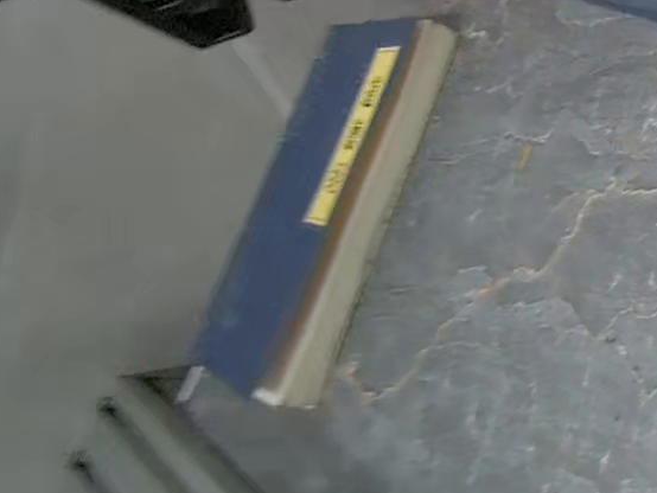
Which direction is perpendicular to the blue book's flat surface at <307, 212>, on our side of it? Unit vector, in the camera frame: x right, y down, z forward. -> (-0.89, -0.23, -0.38)
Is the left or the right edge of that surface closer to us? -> right
